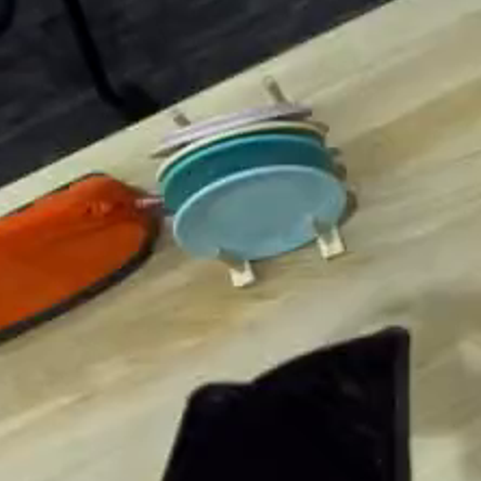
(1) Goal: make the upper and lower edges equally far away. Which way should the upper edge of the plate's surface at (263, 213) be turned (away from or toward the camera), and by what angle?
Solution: turn it 58 degrees away from the camera
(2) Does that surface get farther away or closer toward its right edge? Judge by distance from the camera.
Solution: farther away
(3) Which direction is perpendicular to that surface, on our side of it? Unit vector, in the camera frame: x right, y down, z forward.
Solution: x=0.21, y=0.84, z=-0.50
